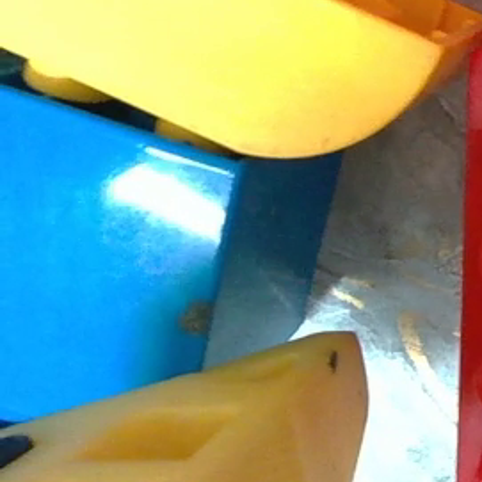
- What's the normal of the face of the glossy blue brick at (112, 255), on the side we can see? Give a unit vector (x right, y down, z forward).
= [-0.44, 0.36, -0.83]
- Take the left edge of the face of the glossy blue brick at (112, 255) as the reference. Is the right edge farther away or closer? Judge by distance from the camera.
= Closer.
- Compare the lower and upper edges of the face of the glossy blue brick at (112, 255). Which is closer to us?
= Upper.
